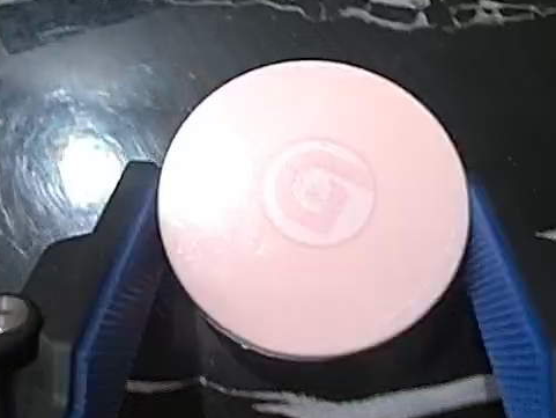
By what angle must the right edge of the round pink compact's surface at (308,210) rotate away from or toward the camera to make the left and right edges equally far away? Turn it toward the camera by 3 deg
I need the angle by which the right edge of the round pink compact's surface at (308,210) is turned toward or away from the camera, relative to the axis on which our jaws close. Away by 3 deg
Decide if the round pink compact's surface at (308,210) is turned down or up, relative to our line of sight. Up
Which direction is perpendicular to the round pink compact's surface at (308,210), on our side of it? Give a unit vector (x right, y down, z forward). x=0.01, y=-0.27, z=-0.96
